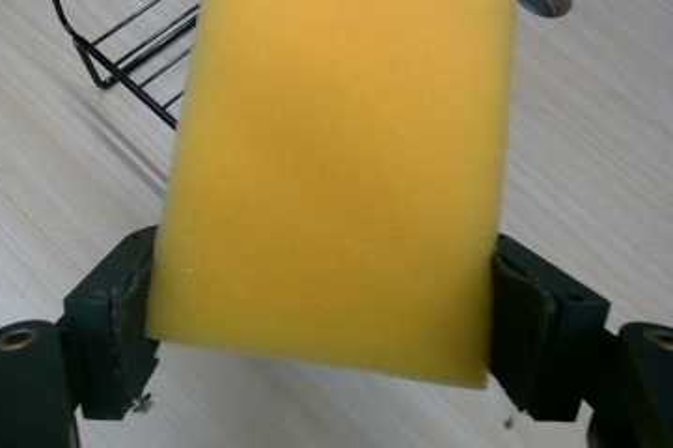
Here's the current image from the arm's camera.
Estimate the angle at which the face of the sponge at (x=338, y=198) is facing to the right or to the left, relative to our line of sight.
7 degrees to the right
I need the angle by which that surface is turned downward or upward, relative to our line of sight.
7 degrees upward
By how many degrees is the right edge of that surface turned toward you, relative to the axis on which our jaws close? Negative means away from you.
2
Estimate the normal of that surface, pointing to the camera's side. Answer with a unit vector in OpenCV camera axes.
[0.12, -0.06, -0.99]
